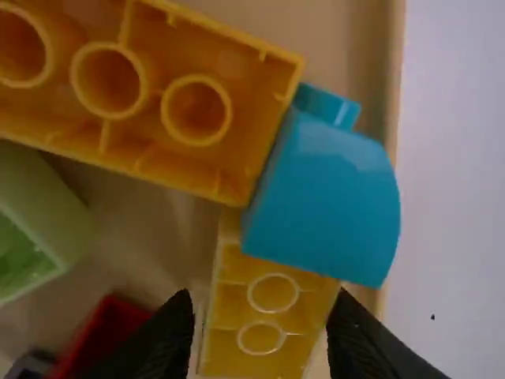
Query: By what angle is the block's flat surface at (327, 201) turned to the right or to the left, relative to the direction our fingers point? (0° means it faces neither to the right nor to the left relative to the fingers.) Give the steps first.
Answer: Normal (right, down, forward): [0.04, 0.37, -0.93]
Fingers: [0.02, -0.43, 0.90]
Result: 4° right
